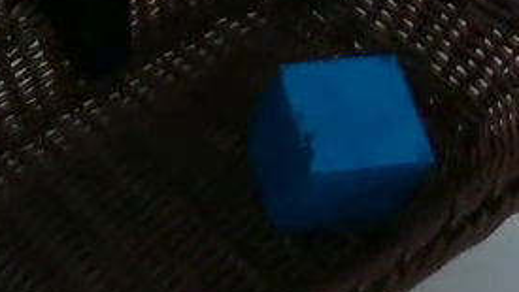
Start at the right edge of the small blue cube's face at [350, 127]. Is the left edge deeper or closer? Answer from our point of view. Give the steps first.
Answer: Normal (right, down, forward): [0.29, -0.52, -0.80]
Result: closer
